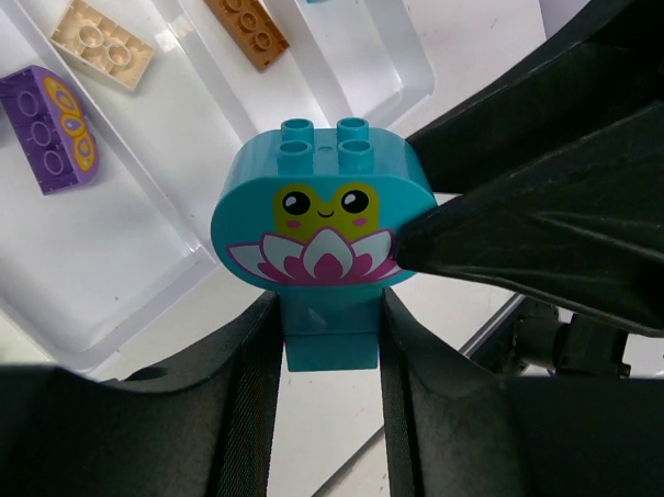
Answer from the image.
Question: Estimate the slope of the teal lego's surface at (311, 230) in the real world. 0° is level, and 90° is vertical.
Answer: 44 degrees.

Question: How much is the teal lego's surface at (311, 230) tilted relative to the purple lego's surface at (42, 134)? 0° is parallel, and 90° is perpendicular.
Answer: 23 degrees.

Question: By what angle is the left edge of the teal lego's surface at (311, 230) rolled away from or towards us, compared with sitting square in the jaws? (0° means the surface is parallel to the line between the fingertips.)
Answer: Towards by 6 degrees.

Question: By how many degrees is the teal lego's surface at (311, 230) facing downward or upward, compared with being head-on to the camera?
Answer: Down by 33 degrees.

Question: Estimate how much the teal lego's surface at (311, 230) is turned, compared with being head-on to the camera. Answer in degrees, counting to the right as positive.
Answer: 1

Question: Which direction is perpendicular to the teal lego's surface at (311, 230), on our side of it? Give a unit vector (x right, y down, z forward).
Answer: x=0.06, y=0.58, z=-0.81

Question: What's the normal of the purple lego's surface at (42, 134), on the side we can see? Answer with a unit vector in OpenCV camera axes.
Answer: x=-0.27, y=0.36, z=-0.89

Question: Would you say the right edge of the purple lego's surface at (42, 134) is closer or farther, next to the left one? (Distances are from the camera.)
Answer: Closer.

